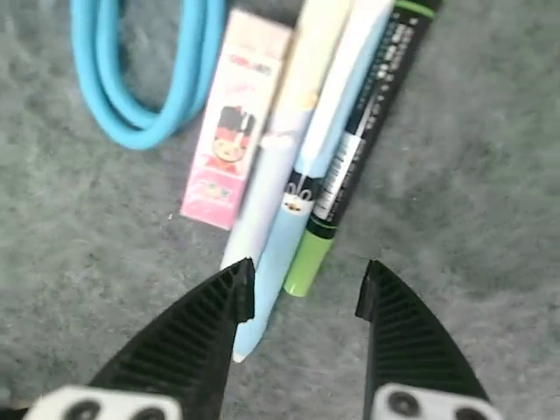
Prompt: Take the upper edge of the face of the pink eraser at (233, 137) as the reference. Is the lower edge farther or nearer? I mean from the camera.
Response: Farther.

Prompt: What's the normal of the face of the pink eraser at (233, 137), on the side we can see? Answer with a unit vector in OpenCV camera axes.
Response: [-0.02, 0.37, -0.93]

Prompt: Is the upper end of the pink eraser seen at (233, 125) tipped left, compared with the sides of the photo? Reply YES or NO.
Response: NO

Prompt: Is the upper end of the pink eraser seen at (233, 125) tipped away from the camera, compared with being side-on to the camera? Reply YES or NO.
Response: NO

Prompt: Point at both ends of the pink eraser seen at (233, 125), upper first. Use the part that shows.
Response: (264, 18) and (204, 223)

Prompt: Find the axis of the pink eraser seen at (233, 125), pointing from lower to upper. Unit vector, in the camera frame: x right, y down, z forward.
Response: [0.32, -0.88, -0.35]

